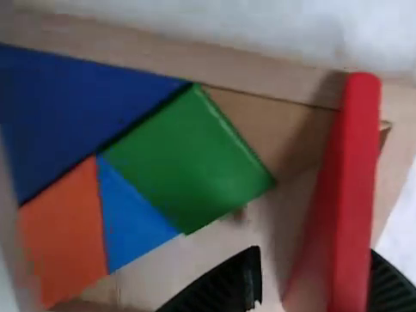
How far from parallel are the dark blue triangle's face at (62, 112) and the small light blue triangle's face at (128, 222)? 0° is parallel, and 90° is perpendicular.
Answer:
1 degree.
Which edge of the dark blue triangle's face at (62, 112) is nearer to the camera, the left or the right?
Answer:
The right edge.
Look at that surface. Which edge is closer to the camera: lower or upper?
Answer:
The upper edge.
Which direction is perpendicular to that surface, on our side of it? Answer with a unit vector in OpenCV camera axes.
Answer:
[-0.19, 0.43, -0.88]
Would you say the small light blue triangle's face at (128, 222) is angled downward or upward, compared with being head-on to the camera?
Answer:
Downward.
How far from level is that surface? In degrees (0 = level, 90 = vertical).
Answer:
2 degrees.
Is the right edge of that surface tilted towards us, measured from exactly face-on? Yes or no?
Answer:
Yes.
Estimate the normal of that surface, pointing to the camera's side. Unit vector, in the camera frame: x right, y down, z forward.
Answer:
[-0.19, 0.41, -0.89]
